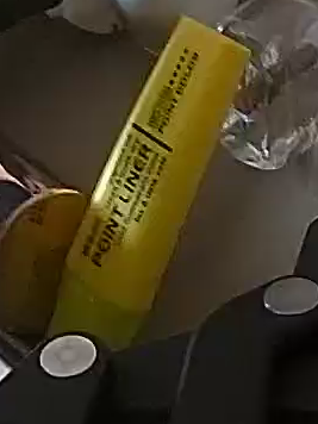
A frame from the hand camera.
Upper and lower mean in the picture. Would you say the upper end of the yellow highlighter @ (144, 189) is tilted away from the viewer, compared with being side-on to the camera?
nope
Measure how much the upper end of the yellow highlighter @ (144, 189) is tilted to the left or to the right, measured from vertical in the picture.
right by 24 deg
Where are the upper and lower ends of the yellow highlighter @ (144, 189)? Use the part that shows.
(218, 32) and (77, 346)
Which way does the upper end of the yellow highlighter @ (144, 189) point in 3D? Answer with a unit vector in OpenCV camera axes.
[0.42, -0.87, -0.27]
